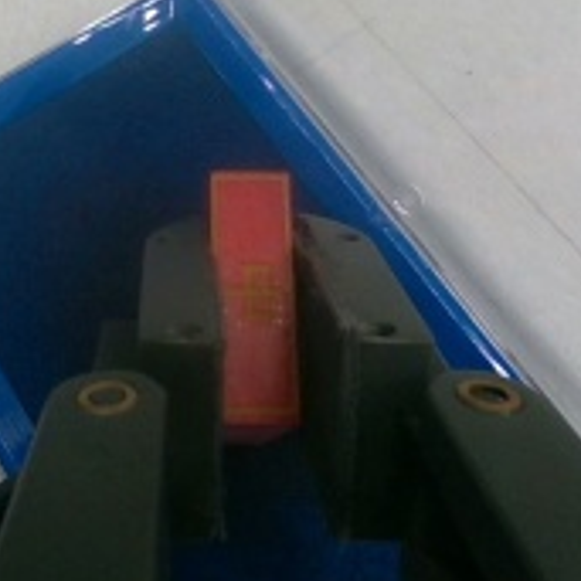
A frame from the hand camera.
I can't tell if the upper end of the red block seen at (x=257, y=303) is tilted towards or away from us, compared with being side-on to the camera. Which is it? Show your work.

Ends: upper (x=250, y=170); lower (x=265, y=440)
Axis, lower to upper (right, down, forward): [-0.06, -0.95, 0.30]
Result: away from us

